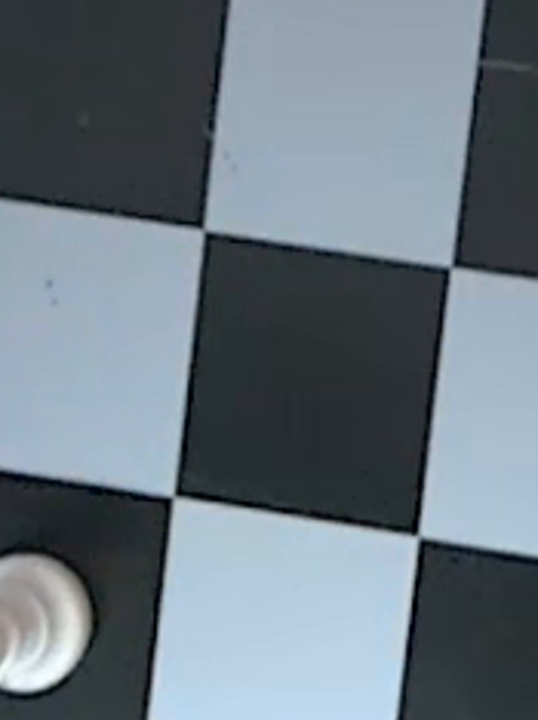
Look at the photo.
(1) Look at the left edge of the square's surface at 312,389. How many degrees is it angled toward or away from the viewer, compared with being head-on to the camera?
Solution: away from the viewer by 14°
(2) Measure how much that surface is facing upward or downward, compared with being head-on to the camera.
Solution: downward by 4°
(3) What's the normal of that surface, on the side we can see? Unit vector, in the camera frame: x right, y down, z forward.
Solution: x=-0.27, y=0.05, z=-0.96
